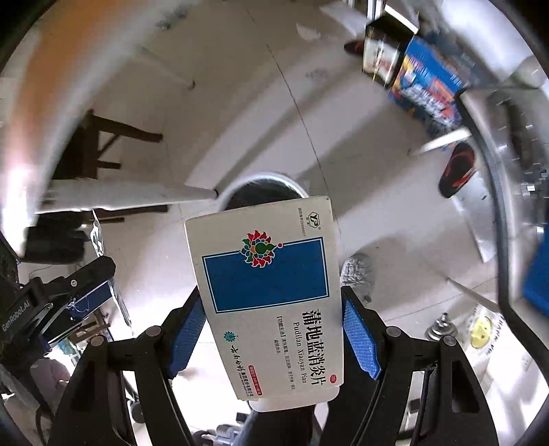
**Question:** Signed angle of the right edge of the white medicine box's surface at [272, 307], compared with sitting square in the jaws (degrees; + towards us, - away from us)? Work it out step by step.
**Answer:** Normal (right, down, forward): (0.04, 0.02, -1.00)
Line between the fingertips: (1.00, 0.00, 0.01)
Result: -2

